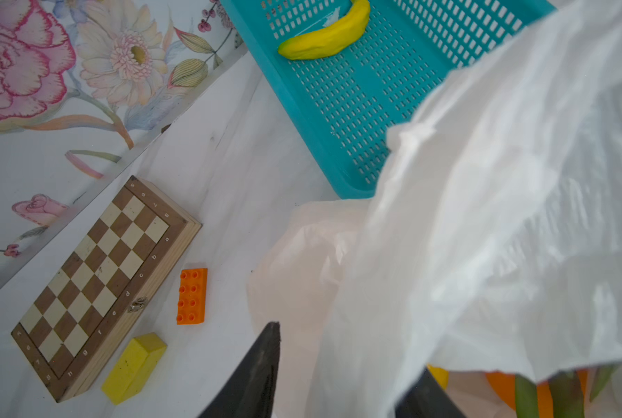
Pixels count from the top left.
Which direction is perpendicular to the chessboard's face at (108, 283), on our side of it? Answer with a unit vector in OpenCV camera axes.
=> x=-0.22, y=-0.23, z=-0.95
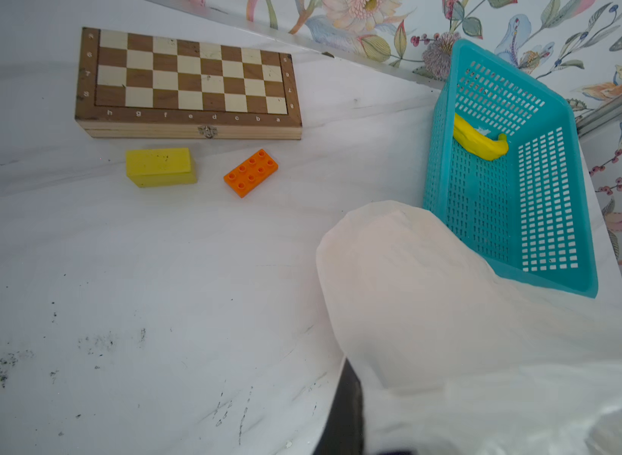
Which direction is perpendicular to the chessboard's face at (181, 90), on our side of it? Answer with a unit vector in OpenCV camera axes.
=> x=0.16, y=-0.28, z=-0.95
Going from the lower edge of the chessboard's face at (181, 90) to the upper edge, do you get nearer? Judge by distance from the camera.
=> no
